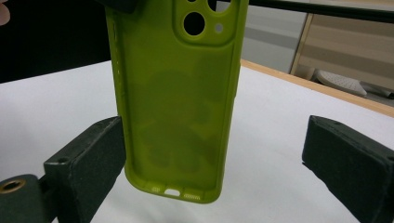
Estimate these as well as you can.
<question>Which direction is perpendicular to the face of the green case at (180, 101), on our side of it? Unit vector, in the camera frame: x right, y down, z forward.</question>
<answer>x=-0.18, y=0.38, z=-0.91</answer>
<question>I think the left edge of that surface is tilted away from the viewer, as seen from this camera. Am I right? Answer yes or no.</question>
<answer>Yes.</answer>
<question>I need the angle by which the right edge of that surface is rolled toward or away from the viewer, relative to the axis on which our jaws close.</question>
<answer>Toward the viewer by 11 degrees.</answer>
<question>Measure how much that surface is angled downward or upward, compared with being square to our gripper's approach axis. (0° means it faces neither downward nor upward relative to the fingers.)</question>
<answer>Downward by 5 degrees.</answer>
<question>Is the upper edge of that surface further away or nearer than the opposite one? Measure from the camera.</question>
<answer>Nearer.</answer>
